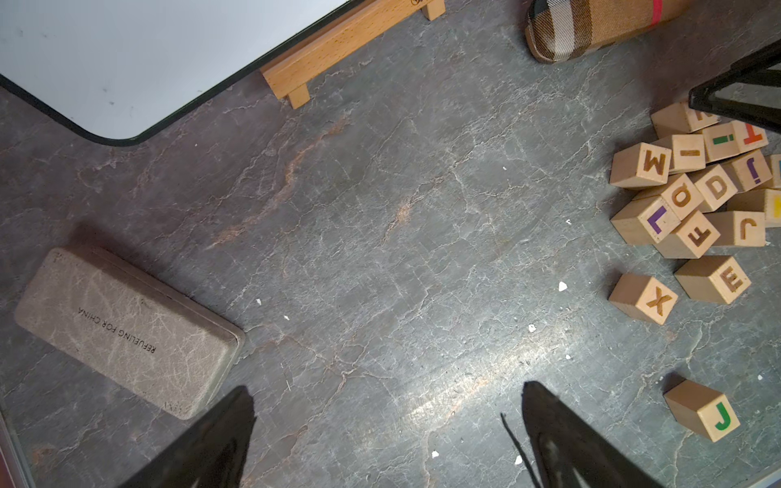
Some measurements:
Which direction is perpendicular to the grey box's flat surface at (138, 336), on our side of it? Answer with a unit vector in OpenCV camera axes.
[0.06, -0.05, -1.00]

